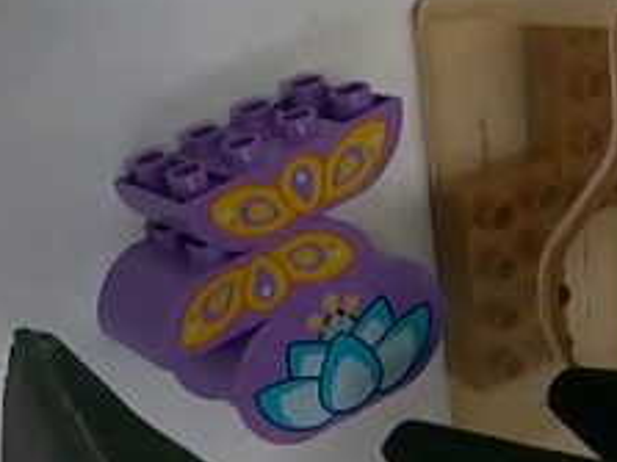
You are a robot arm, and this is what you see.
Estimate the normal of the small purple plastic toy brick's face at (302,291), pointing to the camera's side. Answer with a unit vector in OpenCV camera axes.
x=0.61, y=0.24, z=-0.75
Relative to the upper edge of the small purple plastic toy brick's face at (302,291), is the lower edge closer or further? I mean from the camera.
Further
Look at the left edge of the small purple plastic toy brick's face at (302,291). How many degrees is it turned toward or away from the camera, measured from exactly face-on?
39 degrees toward the camera
